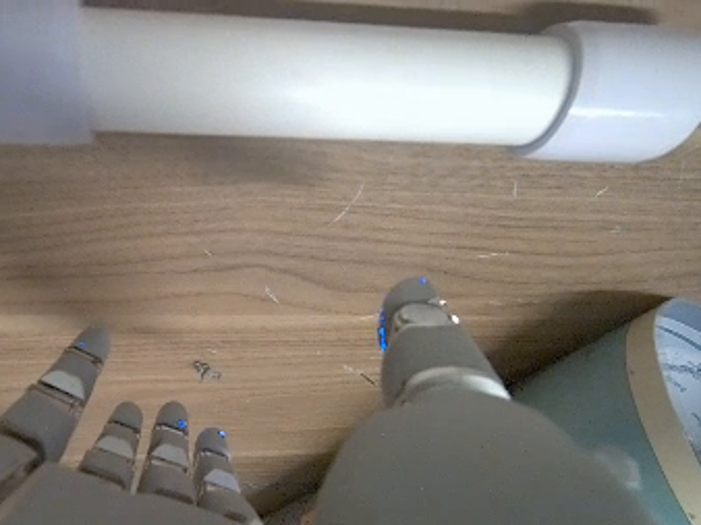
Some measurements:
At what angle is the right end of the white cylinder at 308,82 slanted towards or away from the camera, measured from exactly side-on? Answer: 18 degrees away from the camera
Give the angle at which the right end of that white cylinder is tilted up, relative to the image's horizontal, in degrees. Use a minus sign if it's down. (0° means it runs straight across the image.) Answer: -2
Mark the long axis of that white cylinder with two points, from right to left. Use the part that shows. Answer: 567,91 and 83,74
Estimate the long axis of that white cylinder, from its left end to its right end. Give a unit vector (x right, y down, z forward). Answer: [0.93, 0.03, 0.37]
